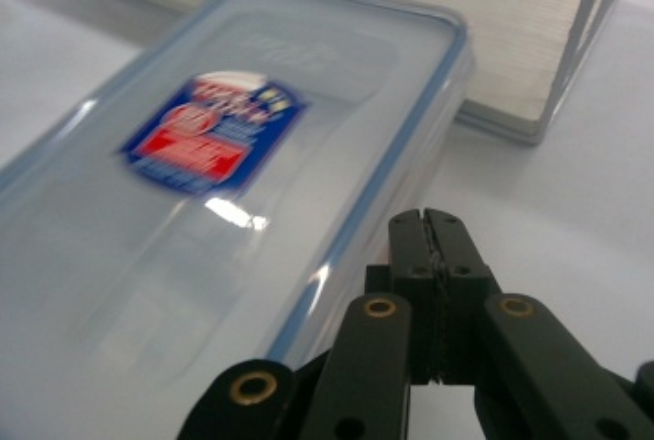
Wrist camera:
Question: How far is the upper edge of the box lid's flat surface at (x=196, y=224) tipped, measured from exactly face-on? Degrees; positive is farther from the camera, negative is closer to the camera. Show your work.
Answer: Normal (right, down, forward): x=-0.17, y=-0.48, z=-0.86
Result: 31

